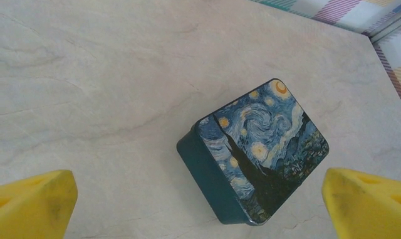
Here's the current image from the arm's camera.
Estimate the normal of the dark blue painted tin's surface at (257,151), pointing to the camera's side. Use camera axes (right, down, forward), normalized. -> x=0.39, y=-0.36, z=-0.85
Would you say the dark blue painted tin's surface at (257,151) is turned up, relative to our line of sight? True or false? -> true
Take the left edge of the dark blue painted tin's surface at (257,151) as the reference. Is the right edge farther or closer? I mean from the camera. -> farther
